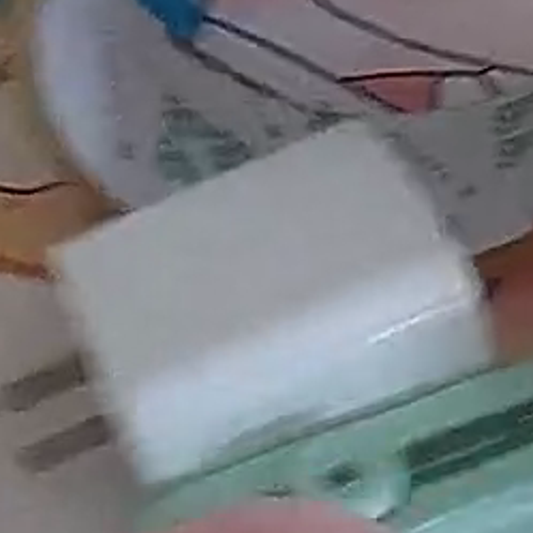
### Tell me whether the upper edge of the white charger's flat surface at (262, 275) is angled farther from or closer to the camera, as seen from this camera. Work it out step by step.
Normal (right, down, forward): (-0.22, -0.67, -0.71)
Result: farther from the camera

